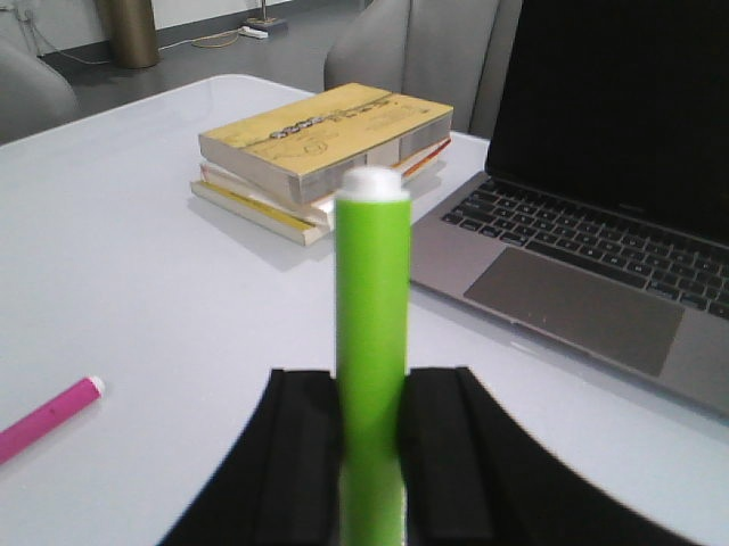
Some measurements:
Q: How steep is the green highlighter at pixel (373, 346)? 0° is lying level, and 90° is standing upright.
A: 69 degrees
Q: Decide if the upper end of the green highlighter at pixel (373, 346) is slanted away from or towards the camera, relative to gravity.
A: away
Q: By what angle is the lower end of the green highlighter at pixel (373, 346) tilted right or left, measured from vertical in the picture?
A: 1 degree left
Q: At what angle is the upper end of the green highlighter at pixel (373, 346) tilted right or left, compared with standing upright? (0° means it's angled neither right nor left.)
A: 1 degree right
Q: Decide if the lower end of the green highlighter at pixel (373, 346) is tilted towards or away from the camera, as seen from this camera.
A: away
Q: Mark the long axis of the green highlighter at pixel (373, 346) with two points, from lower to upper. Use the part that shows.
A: (368, 545) and (377, 167)
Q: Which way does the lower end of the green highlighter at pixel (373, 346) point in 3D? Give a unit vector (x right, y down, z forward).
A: [-0.02, 0.96, 0.29]
